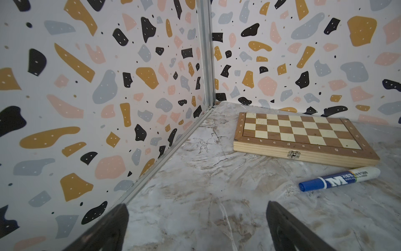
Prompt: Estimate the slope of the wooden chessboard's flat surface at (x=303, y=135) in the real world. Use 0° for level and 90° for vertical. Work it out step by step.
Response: Normal (right, down, forward): x=-0.12, y=-0.82, z=-0.56
Up: x=-0.12, y=-0.83, z=-0.55
Result: 1 degree.

